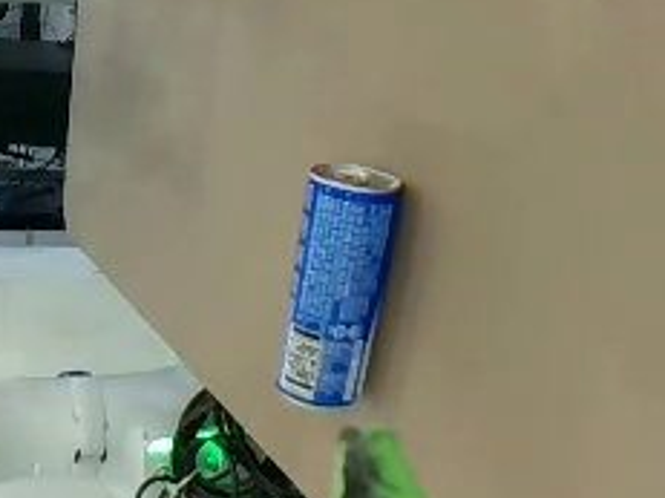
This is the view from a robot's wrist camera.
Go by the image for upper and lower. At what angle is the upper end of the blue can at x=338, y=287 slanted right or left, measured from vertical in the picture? 10° right.
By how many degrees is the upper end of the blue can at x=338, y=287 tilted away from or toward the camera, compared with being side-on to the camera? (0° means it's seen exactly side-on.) 19° toward.
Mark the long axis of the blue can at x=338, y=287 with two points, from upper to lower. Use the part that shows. x=358, y=165 and x=316, y=408
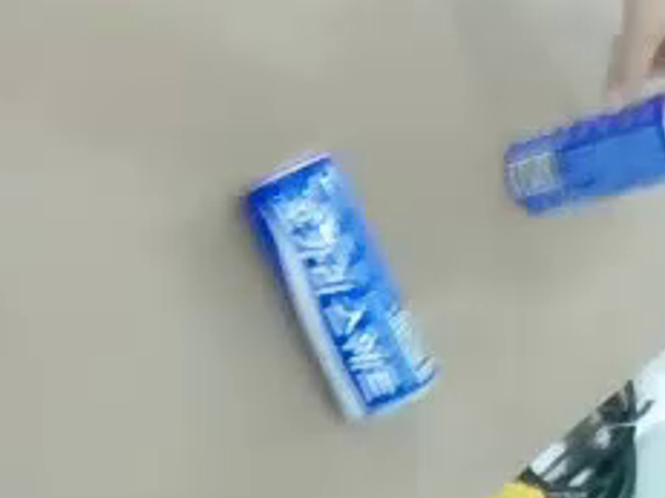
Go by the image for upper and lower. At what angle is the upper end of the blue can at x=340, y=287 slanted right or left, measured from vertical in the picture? 23° left.
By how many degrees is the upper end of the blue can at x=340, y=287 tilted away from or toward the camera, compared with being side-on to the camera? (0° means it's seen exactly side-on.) 5° toward.
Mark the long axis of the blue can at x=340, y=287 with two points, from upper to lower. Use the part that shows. x=288, y=168 and x=391, y=406
